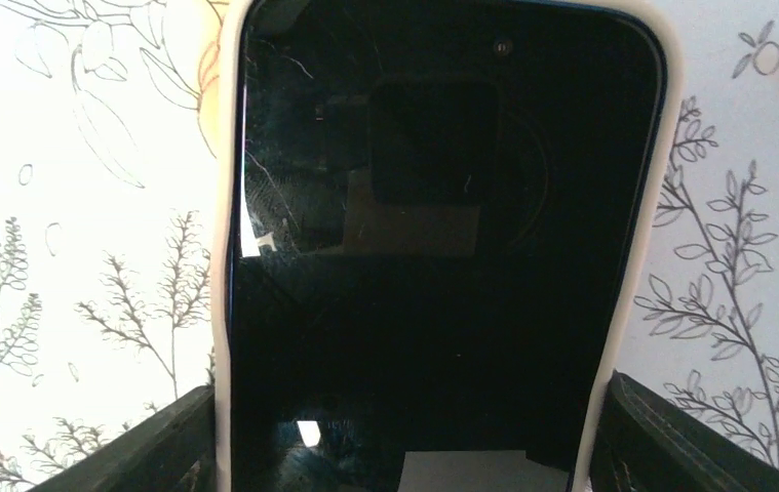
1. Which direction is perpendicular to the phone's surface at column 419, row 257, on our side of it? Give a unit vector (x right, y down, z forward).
x=-0.02, y=0.19, z=-0.98
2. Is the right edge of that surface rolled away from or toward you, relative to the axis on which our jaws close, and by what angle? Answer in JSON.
{"direction": "away", "degrees": 2}
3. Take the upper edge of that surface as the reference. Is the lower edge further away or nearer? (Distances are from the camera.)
further away
